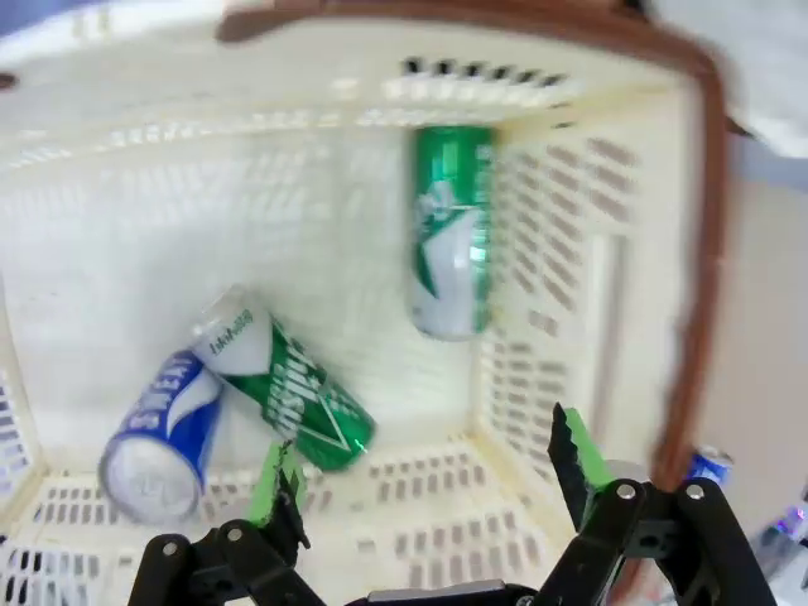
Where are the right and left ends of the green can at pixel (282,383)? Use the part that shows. (360,457) and (209,307)
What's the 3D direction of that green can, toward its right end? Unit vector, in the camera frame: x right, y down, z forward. (0.60, 0.73, 0.34)
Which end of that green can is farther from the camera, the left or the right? the right end
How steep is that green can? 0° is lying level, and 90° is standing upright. 1 degree
